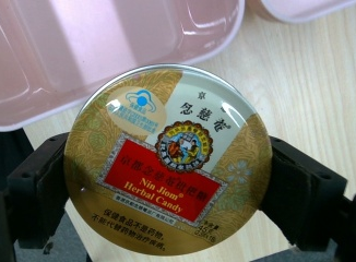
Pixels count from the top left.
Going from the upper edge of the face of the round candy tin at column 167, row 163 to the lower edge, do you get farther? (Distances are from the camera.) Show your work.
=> Normal (right, down, forward): x=0.12, y=0.27, z=-0.95
Result: yes
